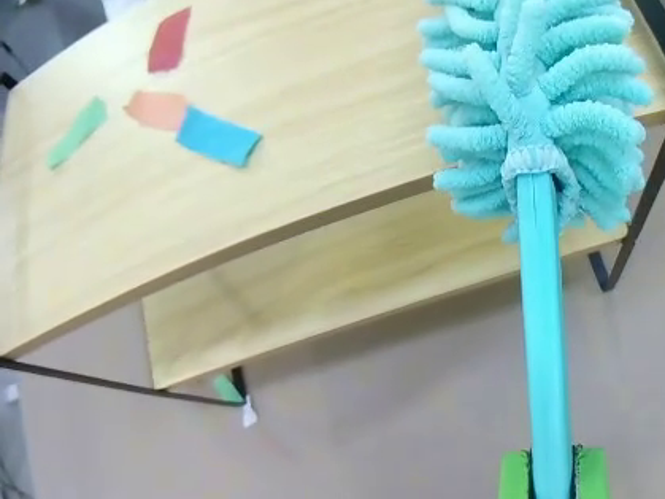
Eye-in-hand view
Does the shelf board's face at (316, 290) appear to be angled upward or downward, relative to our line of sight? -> Up.
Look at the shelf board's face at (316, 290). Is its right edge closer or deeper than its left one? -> Closer.
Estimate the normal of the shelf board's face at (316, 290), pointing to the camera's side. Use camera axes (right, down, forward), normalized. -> (-0.34, -0.31, -0.89)
